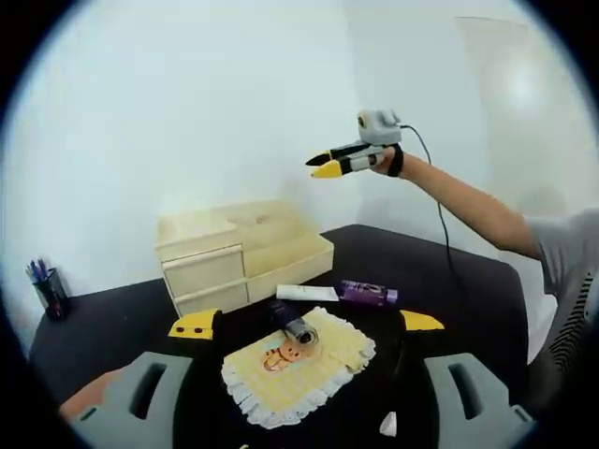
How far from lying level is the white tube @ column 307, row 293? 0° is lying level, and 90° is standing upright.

10 deg

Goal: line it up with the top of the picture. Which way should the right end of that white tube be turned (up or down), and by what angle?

turn it 2 deg up

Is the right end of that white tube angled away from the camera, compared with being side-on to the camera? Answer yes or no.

yes

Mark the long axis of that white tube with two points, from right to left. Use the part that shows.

column 338, row 293 and column 276, row 291

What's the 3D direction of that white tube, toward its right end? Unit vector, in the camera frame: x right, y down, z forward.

[0.98, 0.12, 0.18]

